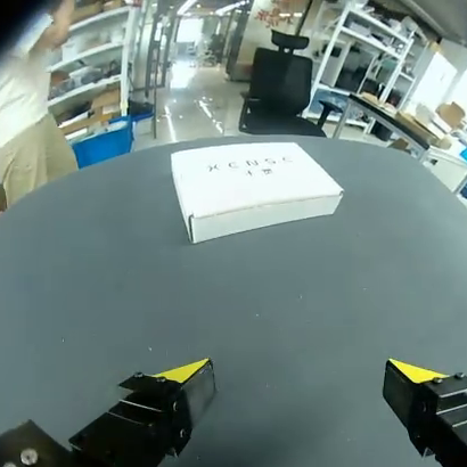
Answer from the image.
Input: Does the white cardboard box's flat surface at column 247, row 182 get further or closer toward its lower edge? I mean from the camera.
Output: Closer
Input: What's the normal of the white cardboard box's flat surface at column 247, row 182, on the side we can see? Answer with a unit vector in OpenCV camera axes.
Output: (0.06, -0.69, -0.72)
